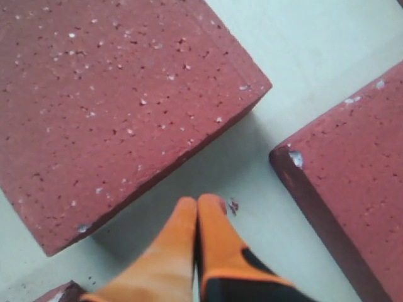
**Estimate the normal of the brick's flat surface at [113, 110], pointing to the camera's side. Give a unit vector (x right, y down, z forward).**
(0.04, -0.08, -1.00)

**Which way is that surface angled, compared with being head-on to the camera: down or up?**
up

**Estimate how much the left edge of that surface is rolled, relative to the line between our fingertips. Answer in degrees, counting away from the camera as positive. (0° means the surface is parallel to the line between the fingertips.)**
-1

